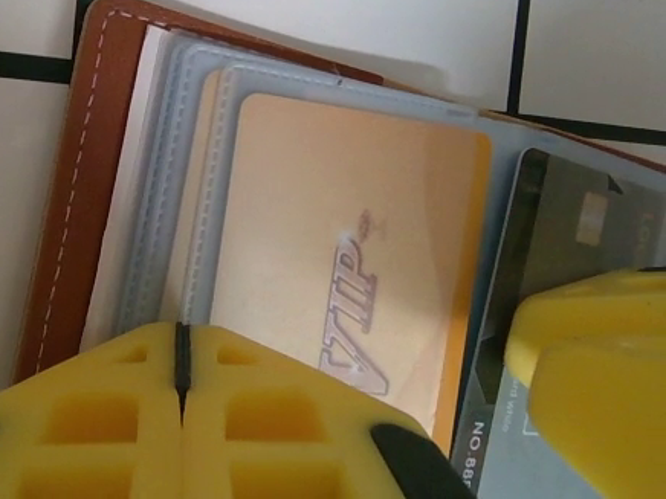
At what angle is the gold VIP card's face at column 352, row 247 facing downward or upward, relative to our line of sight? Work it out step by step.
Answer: Normal (right, down, forward): [0.58, 0.20, -0.79]
Result: downward by 15°
